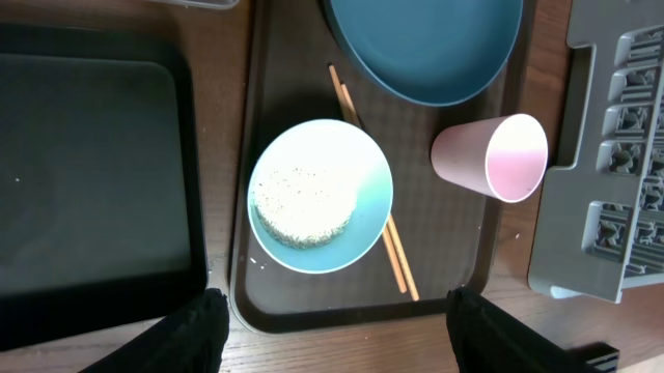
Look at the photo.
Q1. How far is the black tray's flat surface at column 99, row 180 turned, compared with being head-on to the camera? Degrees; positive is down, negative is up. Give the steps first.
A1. Normal (right, down, forward): x=0.40, y=0.14, z=-0.90
Result: 7

